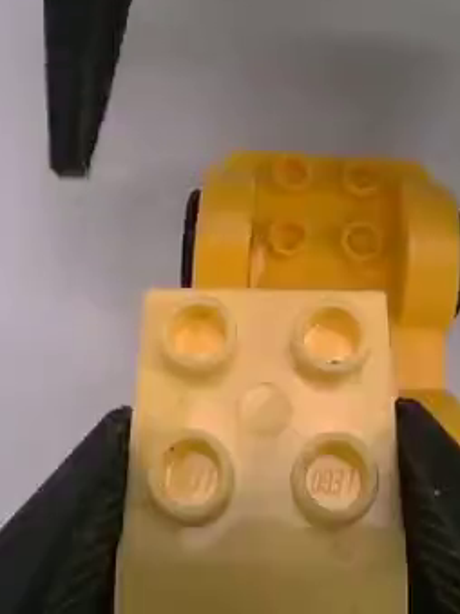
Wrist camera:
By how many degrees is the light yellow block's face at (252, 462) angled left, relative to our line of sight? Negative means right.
1
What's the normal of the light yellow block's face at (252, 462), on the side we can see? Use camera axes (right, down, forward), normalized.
(-0.04, -0.31, -0.95)
